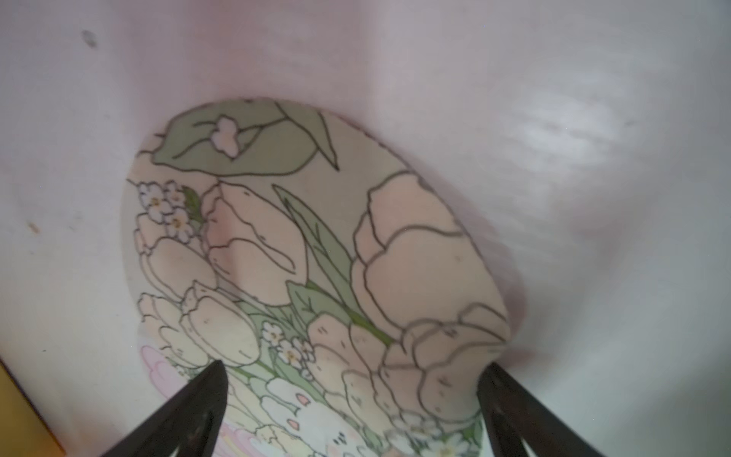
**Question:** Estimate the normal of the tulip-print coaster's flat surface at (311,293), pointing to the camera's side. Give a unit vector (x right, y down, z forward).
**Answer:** x=-0.28, y=0.41, z=-0.87

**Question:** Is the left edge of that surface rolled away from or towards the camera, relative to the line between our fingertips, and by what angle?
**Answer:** away by 17°

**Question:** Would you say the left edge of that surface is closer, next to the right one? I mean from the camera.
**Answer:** no

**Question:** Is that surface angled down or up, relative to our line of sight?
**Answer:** down

